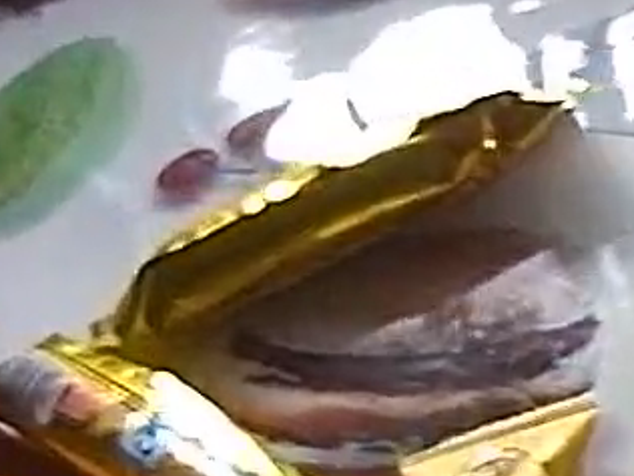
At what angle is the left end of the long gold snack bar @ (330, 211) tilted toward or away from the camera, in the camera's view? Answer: 2° away
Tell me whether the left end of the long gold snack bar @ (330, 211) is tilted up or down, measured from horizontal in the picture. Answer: down
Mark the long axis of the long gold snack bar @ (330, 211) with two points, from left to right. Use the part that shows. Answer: (101, 331) and (562, 96)
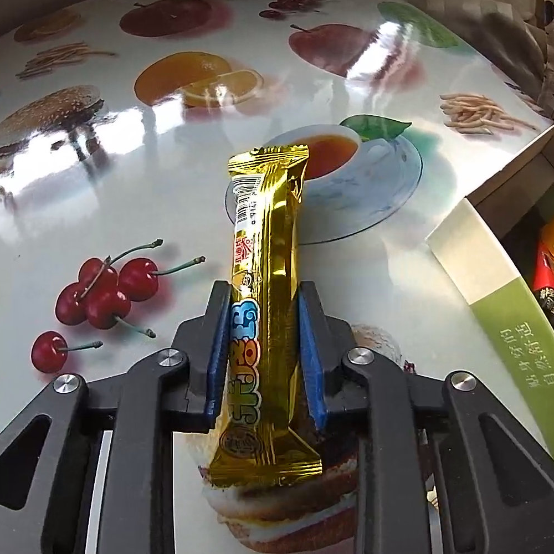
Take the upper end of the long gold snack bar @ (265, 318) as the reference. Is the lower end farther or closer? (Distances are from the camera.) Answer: closer
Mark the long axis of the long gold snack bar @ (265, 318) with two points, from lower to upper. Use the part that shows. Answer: (261, 488) and (268, 144)
